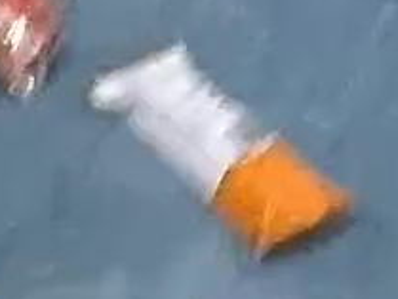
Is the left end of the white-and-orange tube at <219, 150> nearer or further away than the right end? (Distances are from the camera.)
further away
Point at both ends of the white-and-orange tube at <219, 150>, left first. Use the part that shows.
<114, 57> and <321, 245>
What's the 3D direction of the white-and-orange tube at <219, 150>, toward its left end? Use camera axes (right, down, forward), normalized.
(-0.61, -0.55, 0.57)
